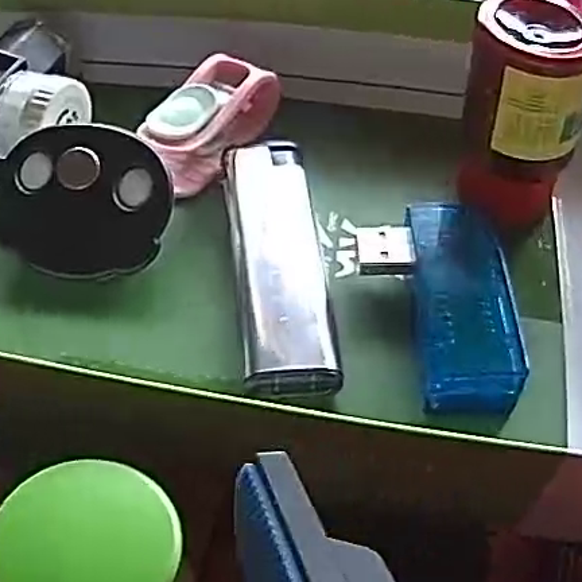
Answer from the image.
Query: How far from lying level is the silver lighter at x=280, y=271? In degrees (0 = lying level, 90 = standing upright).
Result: 1 deg
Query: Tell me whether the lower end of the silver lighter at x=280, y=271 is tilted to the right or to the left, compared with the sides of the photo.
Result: right
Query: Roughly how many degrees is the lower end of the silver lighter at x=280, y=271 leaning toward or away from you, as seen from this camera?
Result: 42 deg toward
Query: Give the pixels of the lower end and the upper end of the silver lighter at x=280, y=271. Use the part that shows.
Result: x=296, y=400 and x=259, y=142
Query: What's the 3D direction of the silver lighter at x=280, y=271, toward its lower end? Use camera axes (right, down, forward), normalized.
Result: x=0.12, y=0.77, z=-0.63
